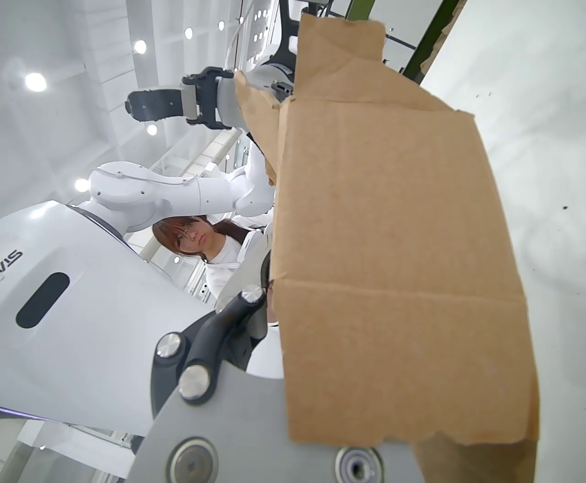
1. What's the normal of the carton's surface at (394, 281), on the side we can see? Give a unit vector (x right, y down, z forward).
x=0.02, y=-0.37, z=-0.93
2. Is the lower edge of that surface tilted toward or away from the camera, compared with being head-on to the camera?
Toward.
